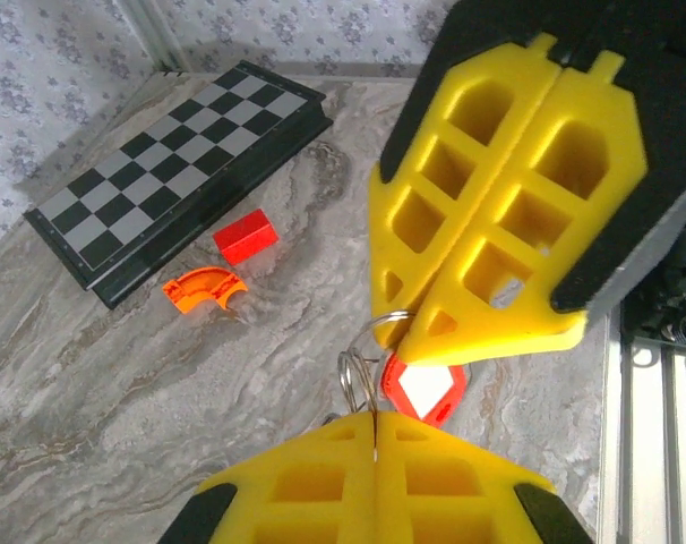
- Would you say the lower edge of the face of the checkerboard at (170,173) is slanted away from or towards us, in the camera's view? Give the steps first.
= Normal (right, down, forward): [-0.21, -0.55, -0.81]
Result: towards
